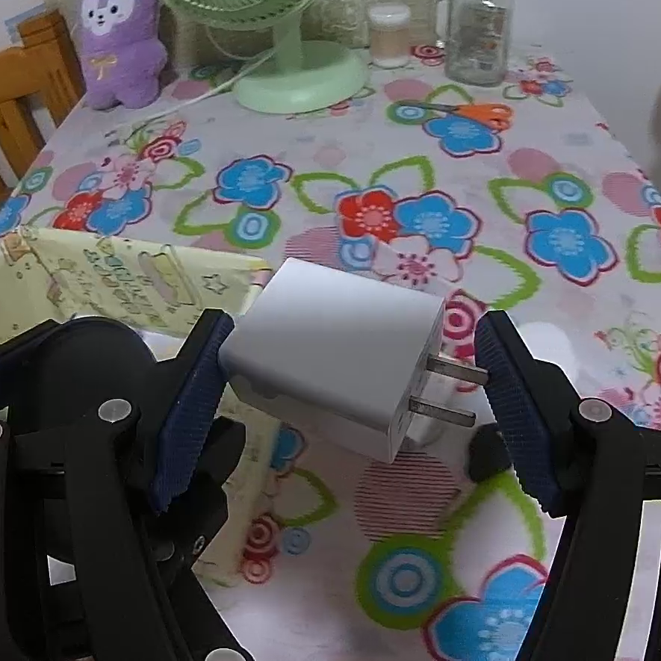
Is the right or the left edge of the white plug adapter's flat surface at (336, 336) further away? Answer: left
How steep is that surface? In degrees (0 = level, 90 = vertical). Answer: 3 degrees
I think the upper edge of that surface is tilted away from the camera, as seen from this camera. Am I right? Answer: yes
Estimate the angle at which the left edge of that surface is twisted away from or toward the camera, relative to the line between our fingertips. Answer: 6 degrees away
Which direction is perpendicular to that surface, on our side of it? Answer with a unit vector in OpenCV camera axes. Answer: x=-0.14, y=-0.56, z=-0.82
